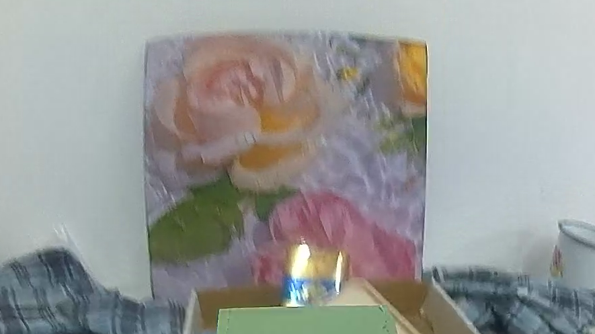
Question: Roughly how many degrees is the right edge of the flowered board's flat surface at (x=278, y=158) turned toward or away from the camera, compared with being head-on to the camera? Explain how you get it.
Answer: Normal (right, down, forward): (0.10, -0.05, -0.99)
Result: Away from the camera by 3 degrees.

